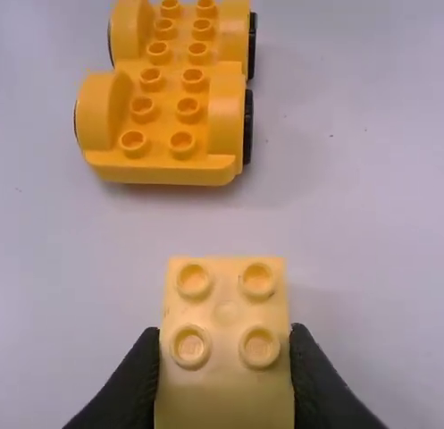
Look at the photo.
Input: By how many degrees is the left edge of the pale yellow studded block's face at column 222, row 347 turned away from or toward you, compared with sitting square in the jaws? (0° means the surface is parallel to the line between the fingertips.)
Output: Away by 2°.
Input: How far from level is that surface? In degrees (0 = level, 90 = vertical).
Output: 3°.
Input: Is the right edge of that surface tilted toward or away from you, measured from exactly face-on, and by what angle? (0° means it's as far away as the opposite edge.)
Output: Toward by 2°.
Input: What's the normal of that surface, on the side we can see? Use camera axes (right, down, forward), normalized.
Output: [-0.04, -0.46, -0.89]
